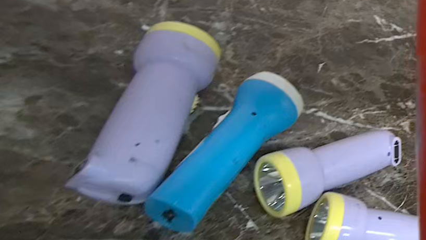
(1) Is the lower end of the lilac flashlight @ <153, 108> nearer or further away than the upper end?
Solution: nearer
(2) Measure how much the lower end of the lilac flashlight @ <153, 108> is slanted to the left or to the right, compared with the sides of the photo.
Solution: left by 25°
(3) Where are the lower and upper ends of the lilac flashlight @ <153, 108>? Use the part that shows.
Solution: <109, 202> and <192, 25>
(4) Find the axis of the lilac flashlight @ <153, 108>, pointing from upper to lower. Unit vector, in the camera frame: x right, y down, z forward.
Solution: (-0.24, 0.83, -0.51)
